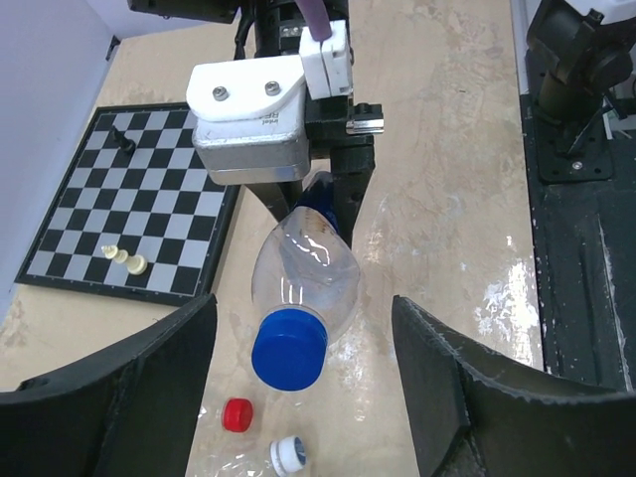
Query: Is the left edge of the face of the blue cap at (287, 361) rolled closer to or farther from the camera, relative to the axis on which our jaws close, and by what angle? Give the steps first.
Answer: Normal (right, down, forward): [-0.07, 0.37, -0.93]
Line between the fingertips: [1.00, 0.00, 0.00]
Result: 4° farther
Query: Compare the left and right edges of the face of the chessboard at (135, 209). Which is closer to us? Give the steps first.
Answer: Normal (right, down, forward): [-0.27, -0.39, -0.88]
Result: right
